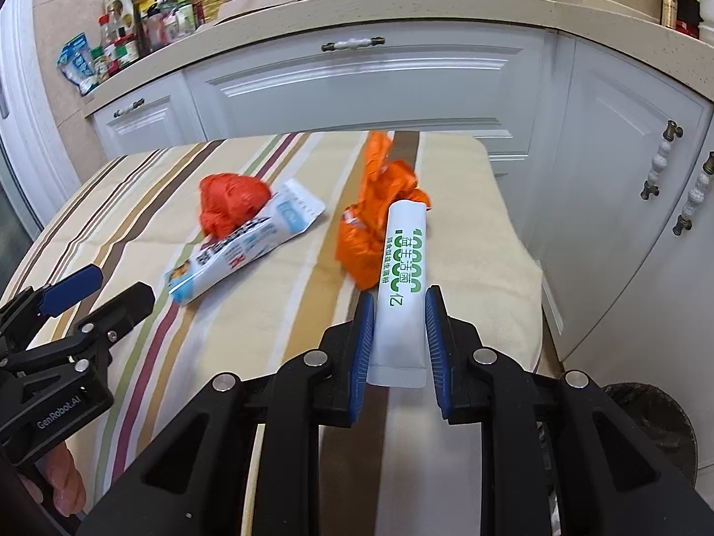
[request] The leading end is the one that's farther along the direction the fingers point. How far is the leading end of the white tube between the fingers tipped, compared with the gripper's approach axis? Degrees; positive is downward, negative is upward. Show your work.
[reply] Ends: upper column 408, row 200; lower column 397, row 387
Axis, lower to upper (right, down, forward): x=0.13, y=-0.89, z=0.44
Fingers: x=0.13, y=-0.39, z=0.91
Result: -40
